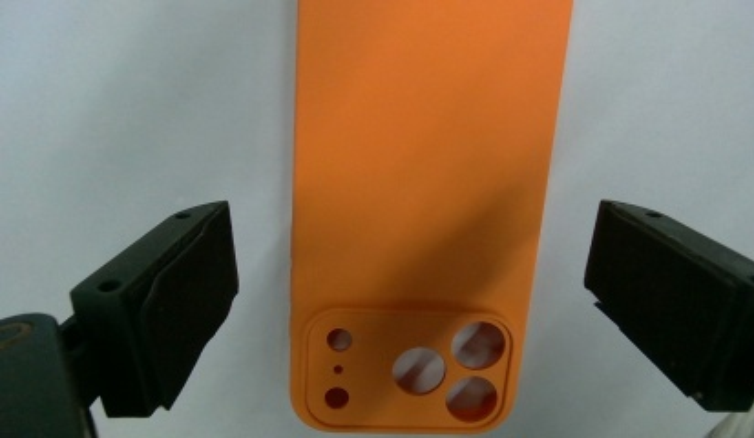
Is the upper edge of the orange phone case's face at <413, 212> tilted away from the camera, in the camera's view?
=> No.
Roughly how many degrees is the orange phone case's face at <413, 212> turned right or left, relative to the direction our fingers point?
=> Right by 4 degrees.
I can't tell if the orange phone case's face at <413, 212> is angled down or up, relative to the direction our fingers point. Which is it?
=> Up.
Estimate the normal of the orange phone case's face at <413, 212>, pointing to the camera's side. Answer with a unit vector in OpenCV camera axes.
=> [0.04, 0.18, -0.98]
